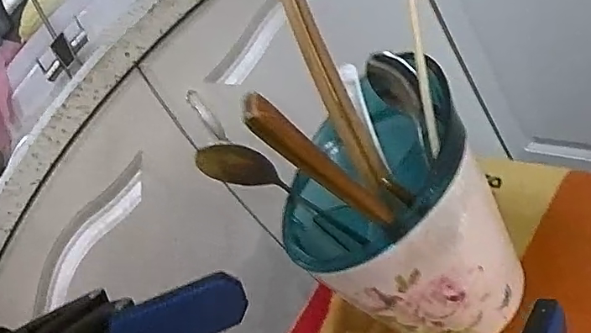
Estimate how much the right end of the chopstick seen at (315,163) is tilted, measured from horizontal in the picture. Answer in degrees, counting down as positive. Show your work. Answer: Ends: right (394,223); left (241,101)
Result: 39
